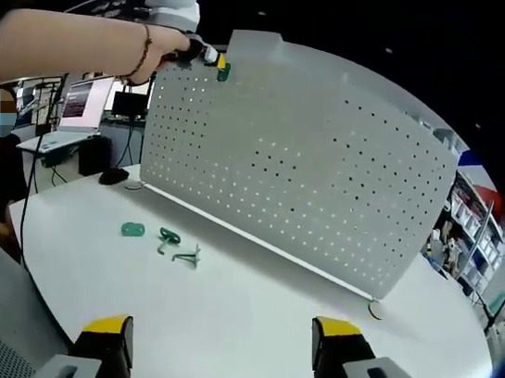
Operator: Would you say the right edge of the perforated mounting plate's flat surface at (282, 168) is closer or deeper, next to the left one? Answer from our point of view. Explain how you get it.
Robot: Normal (right, down, forward): [-0.34, 0.19, -0.92]
Result: Closer.
